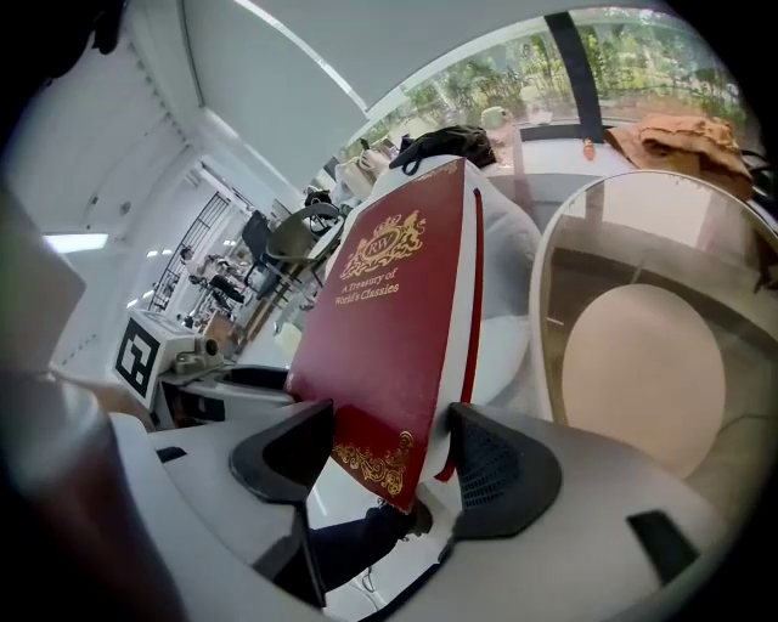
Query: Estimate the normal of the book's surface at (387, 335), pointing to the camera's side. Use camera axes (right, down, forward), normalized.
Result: [-0.62, -0.41, -0.67]
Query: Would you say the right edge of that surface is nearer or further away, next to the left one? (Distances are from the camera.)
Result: nearer
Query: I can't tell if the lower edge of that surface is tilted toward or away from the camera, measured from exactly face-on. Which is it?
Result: toward the camera
